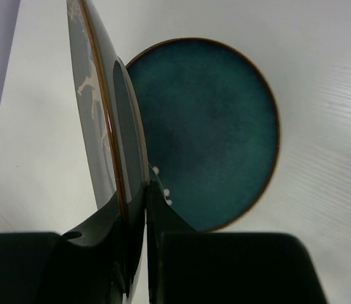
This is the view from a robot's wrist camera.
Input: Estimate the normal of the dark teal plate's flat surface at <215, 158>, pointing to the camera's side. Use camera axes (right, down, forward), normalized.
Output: x=-0.53, y=-0.06, z=-0.85
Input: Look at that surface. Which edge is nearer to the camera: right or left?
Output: Right.
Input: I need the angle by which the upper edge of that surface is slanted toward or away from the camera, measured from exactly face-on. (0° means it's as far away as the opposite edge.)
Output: Away by 3 degrees.
